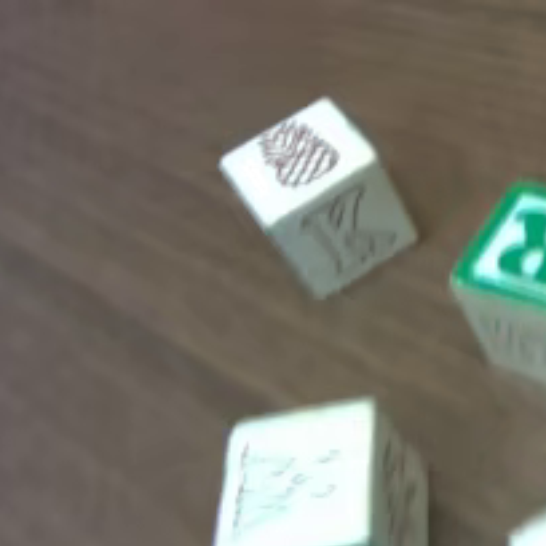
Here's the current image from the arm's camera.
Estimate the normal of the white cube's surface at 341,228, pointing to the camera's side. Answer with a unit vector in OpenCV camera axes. x=0.37, y=0.55, z=-0.75
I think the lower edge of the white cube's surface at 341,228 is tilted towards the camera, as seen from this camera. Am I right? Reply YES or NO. NO
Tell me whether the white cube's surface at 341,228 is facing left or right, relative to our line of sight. Right
